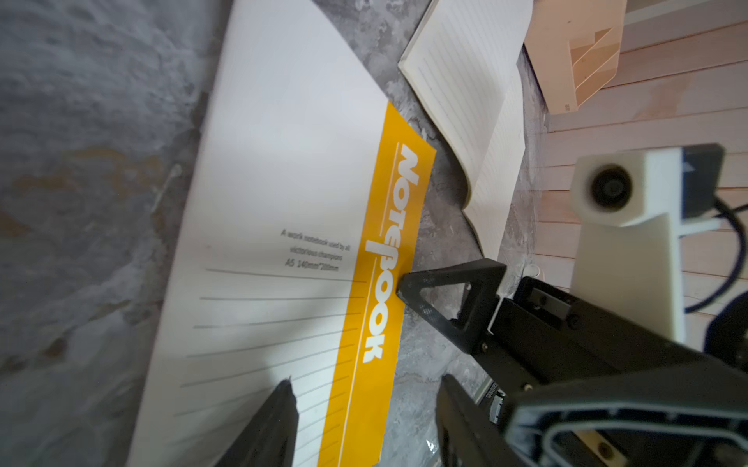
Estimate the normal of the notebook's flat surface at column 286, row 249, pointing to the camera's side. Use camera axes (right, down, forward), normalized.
[0.75, 0.11, -0.66]
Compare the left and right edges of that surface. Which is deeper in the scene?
the right edge
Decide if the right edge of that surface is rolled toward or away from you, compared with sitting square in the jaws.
away from me
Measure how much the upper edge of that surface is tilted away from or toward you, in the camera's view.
toward me by 10 deg
